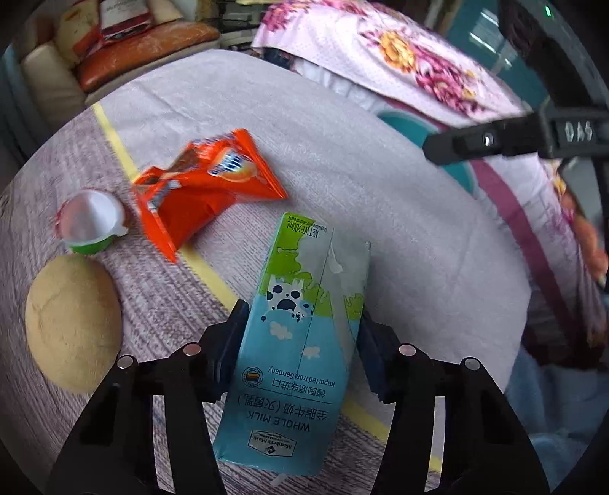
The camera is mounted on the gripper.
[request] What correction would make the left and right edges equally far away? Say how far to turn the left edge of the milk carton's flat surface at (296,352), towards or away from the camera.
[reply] Turn it away from the camera by 9 degrees
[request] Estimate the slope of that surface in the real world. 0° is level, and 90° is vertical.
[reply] 4 degrees
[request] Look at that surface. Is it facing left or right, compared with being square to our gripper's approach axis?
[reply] Right
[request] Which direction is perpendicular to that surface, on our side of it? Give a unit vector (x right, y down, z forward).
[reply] x=0.18, y=-0.47, z=-0.87
